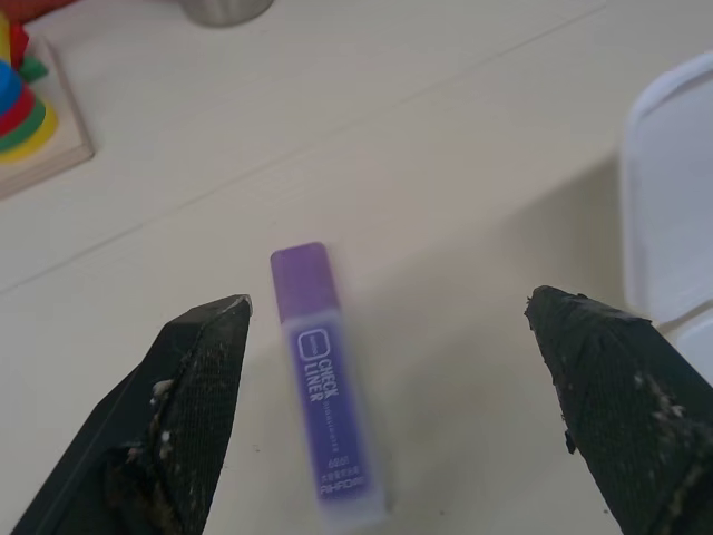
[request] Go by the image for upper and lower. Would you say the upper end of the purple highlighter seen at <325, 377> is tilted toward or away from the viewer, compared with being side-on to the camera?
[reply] Away from the viewer.
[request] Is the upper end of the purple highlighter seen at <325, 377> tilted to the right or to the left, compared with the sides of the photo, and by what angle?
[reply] 11° to the left.
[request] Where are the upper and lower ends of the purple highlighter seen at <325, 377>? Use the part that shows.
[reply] <300, 244> and <353, 528>
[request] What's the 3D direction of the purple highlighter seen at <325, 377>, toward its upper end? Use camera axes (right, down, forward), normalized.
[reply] (-0.21, -0.85, 0.47)
